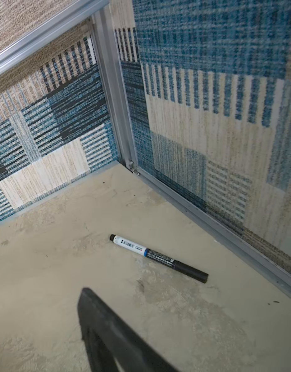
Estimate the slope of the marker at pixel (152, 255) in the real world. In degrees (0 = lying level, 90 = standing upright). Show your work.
Ends: right (207, 279); left (109, 236)
Axis, left to right (right, down, forward): x=0.92, y=0.23, z=-0.31
Up: x=-0.09, y=-0.70, z=-0.70
Result: 2°
